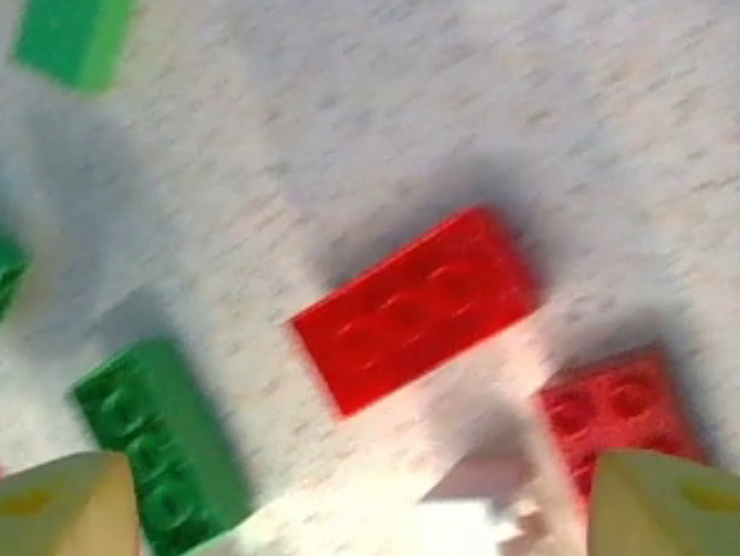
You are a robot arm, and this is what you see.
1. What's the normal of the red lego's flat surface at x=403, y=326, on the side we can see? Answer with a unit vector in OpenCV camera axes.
x=-0.41, y=0.12, z=-0.90
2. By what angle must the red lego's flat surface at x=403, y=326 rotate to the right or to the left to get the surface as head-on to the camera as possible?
turn it right by 23°
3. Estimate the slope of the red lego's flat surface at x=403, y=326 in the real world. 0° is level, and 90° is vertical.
3°
